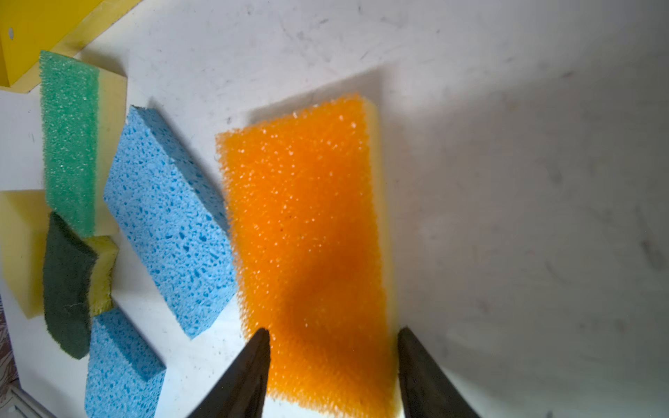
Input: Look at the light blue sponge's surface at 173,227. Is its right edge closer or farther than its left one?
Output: closer
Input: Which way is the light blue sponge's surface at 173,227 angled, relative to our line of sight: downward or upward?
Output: down
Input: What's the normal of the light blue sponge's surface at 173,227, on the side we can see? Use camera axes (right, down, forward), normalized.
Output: x=-0.41, y=0.15, z=-0.90
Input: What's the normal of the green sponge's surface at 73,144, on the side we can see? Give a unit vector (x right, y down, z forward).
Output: x=-0.36, y=0.20, z=-0.91
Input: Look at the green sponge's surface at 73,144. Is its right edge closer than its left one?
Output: yes
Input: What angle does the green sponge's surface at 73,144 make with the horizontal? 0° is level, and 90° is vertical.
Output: 4 degrees
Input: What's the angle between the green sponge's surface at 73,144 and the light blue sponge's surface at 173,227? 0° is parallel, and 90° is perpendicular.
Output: 4 degrees
